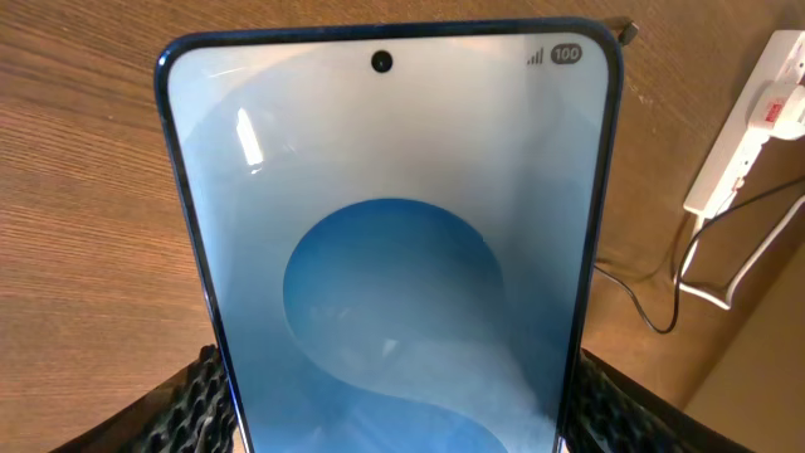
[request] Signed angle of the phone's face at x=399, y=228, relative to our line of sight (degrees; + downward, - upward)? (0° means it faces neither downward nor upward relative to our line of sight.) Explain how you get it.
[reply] Normal (right, down, forward): [-0.03, 0.36, -0.93]
Result: 22
